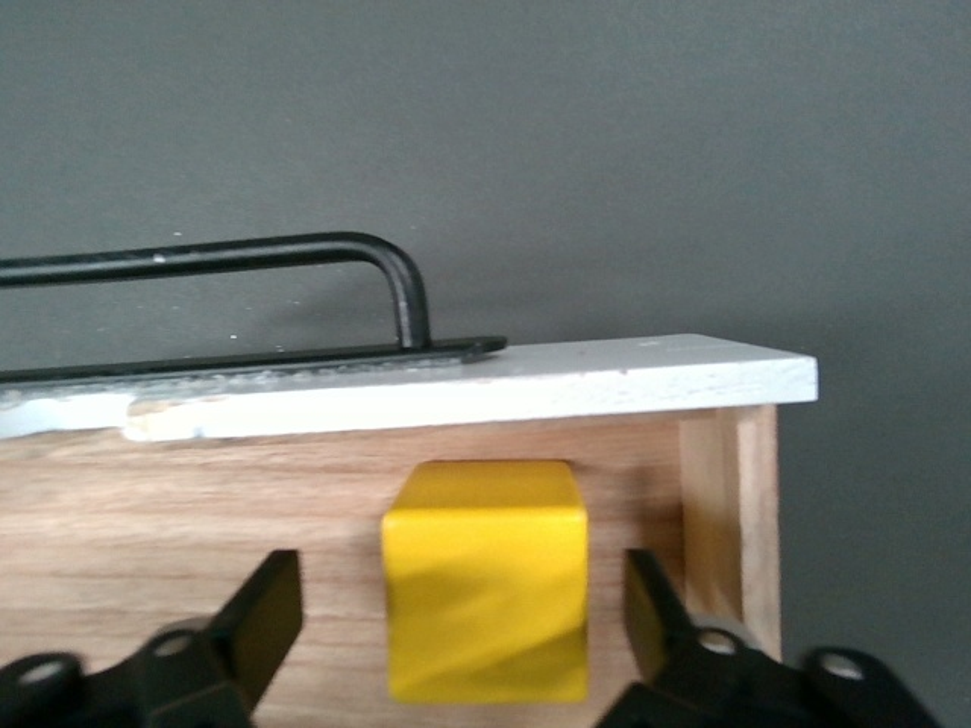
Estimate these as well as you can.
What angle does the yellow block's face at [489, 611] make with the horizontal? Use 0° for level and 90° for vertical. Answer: 3 degrees
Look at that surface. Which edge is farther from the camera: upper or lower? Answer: the lower edge
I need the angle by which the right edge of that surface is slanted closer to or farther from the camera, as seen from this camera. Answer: 2 degrees closer to the camera
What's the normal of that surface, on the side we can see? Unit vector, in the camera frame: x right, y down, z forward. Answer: [-0.04, 0.08, -1.00]
